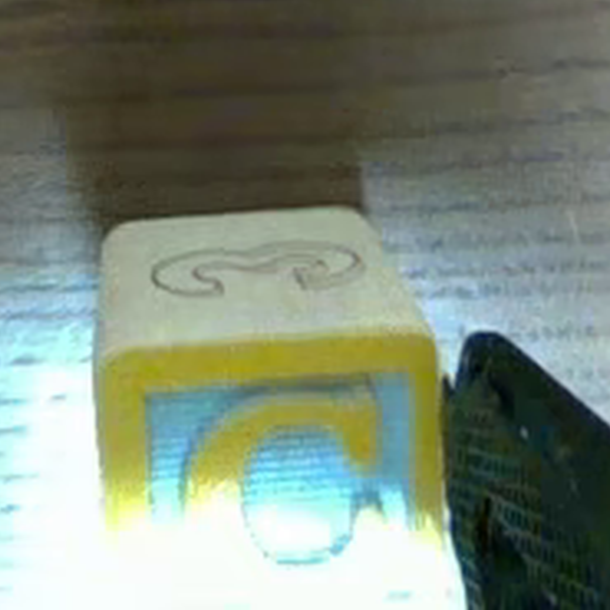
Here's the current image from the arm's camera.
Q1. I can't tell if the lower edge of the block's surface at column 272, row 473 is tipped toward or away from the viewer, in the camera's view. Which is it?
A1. away

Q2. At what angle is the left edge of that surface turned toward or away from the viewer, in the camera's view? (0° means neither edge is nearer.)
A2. 5° toward

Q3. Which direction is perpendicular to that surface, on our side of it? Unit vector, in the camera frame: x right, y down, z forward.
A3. x=0.12, y=0.31, z=-0.94

